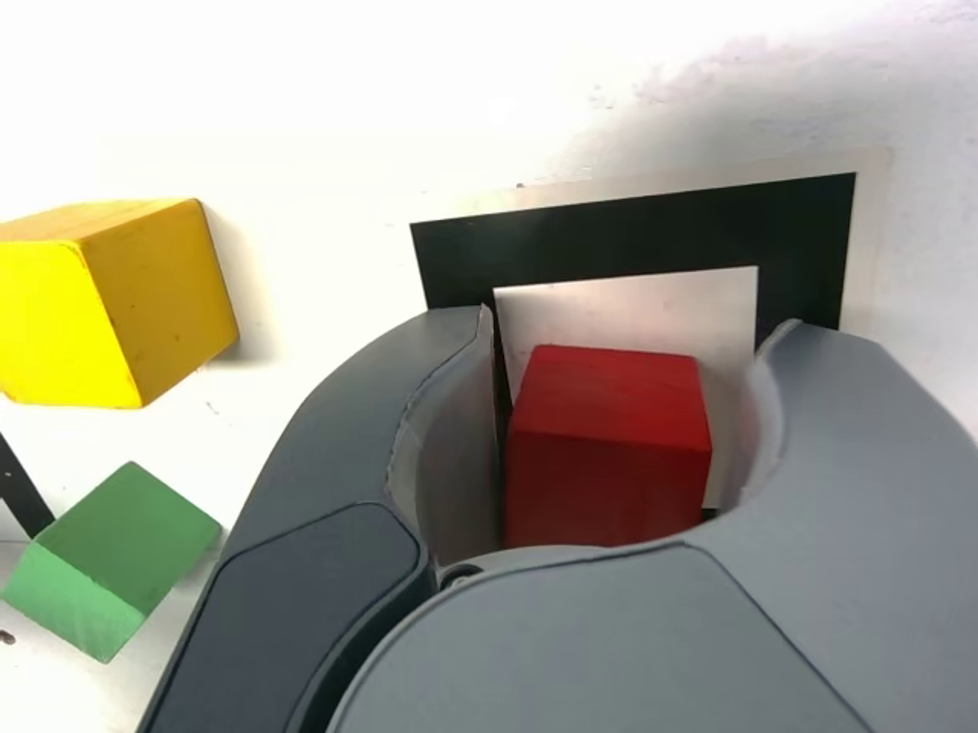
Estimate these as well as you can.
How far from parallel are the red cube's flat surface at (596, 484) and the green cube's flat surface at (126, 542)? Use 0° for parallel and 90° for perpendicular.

88°

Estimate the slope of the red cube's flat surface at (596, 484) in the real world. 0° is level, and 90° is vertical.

3°

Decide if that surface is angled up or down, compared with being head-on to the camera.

down

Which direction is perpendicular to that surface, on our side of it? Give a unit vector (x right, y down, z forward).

x=-0.19, y=0.41, z=-0.89

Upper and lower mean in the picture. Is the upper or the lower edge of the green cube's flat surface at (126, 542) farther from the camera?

upper

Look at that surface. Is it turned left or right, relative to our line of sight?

right

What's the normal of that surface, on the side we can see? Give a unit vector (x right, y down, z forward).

x=0.63, y=-0.63, z=-0.46

